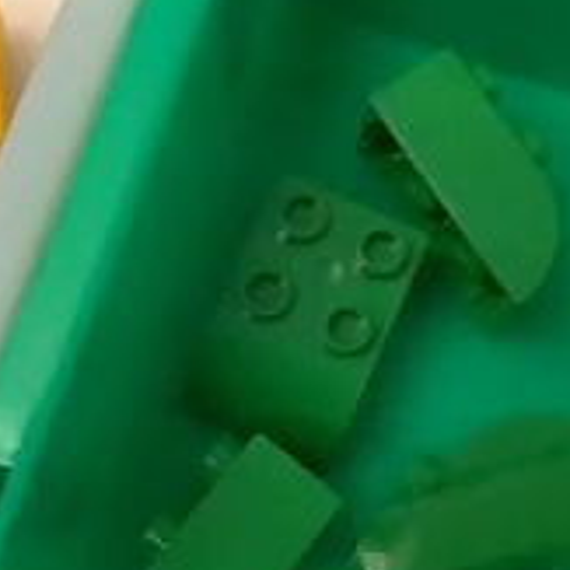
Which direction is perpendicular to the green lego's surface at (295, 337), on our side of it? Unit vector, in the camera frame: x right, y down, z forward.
[-0.01, -0.17, -0.98]
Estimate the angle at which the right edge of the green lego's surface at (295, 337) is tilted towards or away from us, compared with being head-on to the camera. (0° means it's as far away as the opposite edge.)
0°.
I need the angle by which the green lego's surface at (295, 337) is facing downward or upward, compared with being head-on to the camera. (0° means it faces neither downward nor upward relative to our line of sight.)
Upward by 8°.
